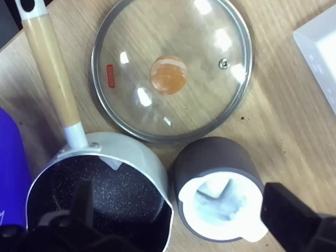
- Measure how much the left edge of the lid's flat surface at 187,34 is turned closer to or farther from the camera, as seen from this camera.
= closer by 3°
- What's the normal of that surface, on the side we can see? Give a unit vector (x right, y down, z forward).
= [0.00, 0.27, -0.96]
